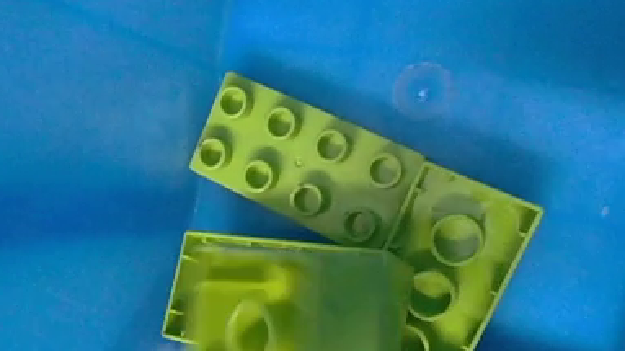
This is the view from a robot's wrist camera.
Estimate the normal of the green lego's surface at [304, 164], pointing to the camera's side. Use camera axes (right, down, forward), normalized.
(-0.30, -0.01, -0.95)

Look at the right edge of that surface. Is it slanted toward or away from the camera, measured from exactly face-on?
Toward

